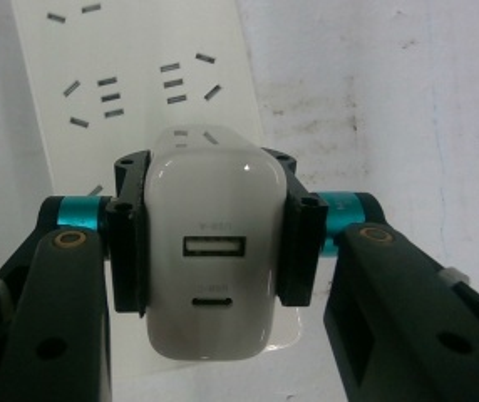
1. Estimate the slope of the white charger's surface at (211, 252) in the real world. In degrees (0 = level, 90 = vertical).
14°
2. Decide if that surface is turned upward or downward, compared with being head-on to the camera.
down
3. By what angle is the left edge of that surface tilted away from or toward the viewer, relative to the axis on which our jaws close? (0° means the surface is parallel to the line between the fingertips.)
away by 1°
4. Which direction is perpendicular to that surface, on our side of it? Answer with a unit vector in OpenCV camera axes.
(0.17, 0.27, -0.95)
